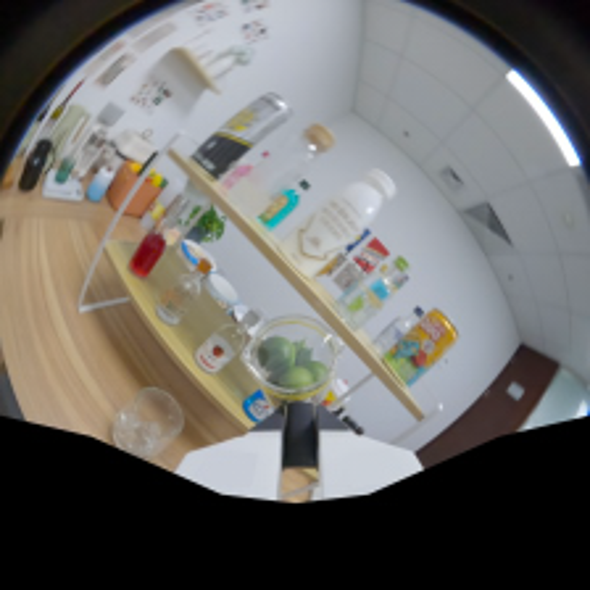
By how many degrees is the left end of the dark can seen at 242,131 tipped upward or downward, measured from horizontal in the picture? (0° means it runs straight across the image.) 40 deg down
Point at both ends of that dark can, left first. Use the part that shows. 205,166 and 283,101
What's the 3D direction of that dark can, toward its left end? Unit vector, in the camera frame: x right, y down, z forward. [-0.72, 0.67, 0.18]
